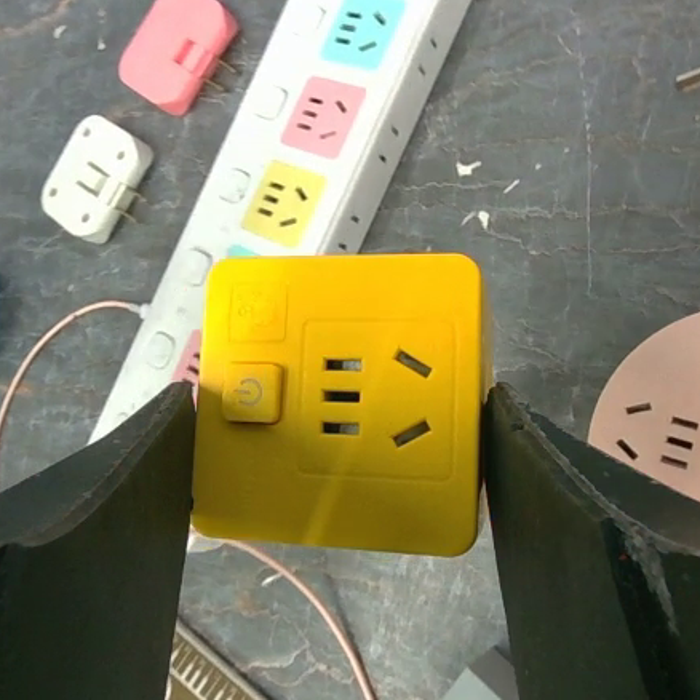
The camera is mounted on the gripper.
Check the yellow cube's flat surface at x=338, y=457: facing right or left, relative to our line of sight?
left
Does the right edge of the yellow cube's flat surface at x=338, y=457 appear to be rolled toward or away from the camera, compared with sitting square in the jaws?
toward the camera
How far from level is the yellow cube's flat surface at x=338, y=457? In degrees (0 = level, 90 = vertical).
19°
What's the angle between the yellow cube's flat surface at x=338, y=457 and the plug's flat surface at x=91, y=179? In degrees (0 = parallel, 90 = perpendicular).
17°
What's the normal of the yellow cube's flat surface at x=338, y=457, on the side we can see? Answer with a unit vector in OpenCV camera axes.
[-0.15, -0.10, -0.98]
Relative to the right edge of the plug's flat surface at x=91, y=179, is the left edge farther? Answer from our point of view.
yes
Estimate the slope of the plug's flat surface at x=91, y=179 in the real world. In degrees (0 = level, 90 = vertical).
2°
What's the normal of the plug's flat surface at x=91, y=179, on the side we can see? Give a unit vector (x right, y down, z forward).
[-0.43, -0.14, -0.89]
